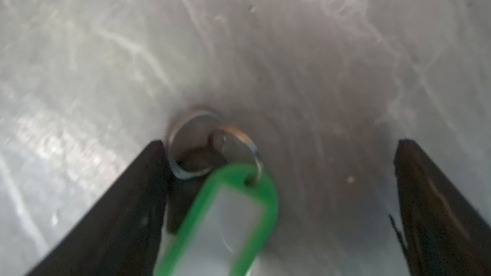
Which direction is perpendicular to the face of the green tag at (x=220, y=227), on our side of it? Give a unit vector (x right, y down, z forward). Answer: (0.05, 0.31, -0.95)
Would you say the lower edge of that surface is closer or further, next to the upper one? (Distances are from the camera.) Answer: further
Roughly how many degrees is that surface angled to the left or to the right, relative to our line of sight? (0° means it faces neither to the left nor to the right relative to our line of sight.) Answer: 0 degrees
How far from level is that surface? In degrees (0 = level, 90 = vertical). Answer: 6 degrees
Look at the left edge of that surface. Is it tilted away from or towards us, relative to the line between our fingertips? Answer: towards us
